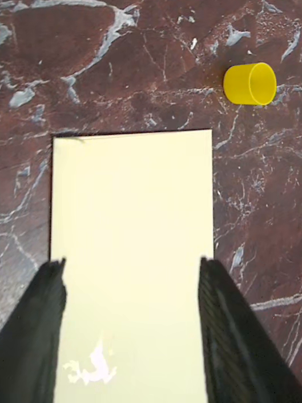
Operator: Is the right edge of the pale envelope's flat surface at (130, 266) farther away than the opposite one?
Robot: Yes.
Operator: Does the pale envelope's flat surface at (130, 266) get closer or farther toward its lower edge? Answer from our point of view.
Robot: Farther.
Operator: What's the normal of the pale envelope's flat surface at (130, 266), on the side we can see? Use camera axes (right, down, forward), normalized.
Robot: (0.55, 0.20, -0.81)
